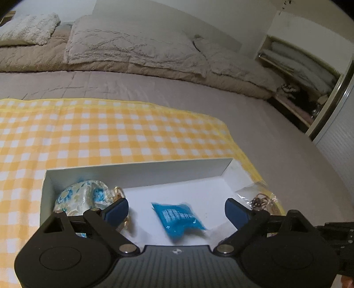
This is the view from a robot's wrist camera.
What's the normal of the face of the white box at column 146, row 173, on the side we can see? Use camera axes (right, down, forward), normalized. x=0.46, y=0.51, z=-0.73
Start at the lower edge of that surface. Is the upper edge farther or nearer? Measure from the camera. Nearer
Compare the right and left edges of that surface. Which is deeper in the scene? Right
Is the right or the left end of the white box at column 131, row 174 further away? Right
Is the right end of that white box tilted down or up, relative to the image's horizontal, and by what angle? 4° up
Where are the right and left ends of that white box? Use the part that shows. column 233, row 167 and column 32, row 179
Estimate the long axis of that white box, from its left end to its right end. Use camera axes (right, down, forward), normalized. x=0.83, y=0.03, z=0.55
